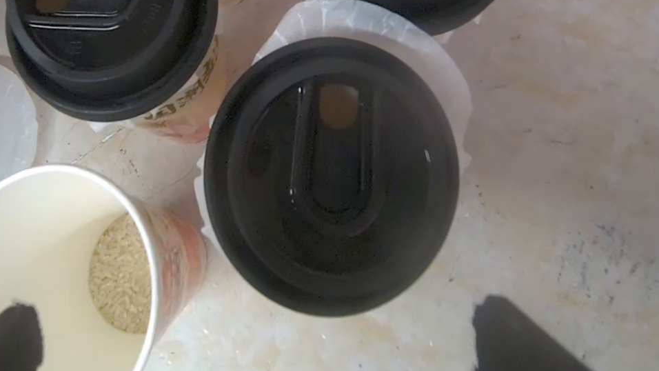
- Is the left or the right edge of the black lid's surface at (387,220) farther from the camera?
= Right
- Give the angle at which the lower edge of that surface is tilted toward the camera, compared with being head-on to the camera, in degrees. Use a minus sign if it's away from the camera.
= -8
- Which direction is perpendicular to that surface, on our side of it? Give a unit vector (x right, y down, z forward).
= x=0.16, y=0.07, z=-0.98
